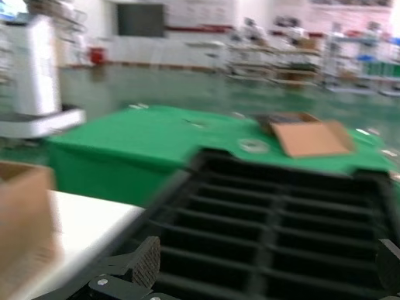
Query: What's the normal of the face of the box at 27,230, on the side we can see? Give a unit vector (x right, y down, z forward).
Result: (0.94, 0.12, -0.32)
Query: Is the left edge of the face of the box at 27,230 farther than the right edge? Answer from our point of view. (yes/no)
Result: No
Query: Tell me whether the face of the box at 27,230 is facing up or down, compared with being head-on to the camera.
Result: Down
